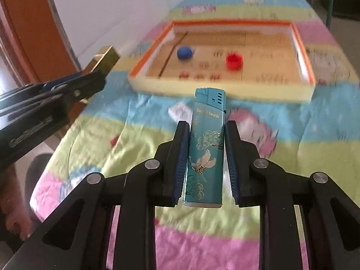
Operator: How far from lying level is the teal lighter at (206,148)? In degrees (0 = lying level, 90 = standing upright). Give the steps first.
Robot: Ends: upper (209,87); lower (203,207)
Axis, lower to upper (right, down, forward): [0.11, -0.93, 0.34]
Up: [-0.21, -0.56, -0.80]
Result: 13 degrees
